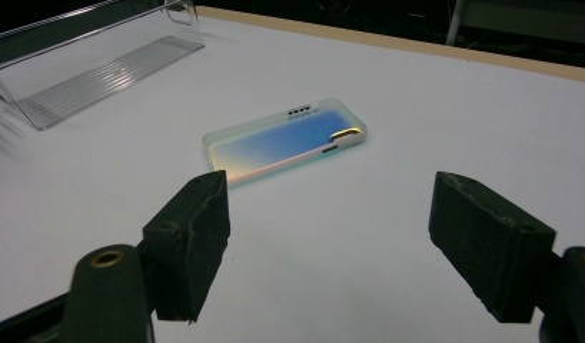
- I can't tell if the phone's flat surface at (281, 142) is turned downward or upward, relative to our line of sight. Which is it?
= up
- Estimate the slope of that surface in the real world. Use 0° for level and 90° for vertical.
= 2 degrees
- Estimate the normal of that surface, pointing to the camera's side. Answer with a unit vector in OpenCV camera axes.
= x=-0.11, y=-0.69, z=-0.71
